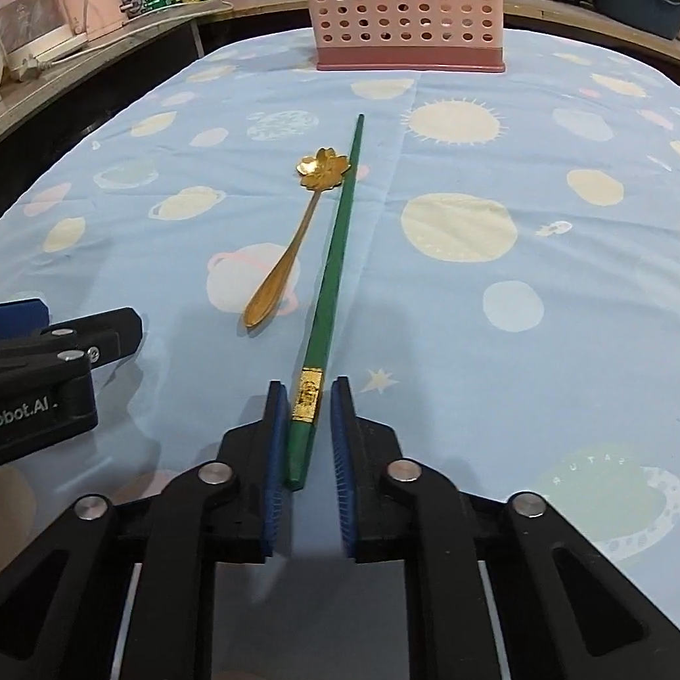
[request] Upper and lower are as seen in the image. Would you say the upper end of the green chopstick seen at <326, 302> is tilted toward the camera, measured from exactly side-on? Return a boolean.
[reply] false
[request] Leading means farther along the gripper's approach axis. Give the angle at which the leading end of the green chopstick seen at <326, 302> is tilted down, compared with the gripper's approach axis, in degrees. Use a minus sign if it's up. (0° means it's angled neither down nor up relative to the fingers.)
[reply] -34
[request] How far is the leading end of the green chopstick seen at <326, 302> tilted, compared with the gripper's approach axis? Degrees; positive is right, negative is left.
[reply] 12
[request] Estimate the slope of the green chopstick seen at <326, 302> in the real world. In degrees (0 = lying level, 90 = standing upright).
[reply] 1 degree
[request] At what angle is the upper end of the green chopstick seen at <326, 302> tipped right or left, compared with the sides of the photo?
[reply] right by 11 degrees
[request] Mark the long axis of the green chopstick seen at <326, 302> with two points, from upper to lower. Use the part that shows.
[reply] <361, 114> and <289, 489>
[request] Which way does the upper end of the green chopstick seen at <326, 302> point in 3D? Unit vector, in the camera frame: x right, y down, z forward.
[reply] [0.13, -0.81, 0.57]
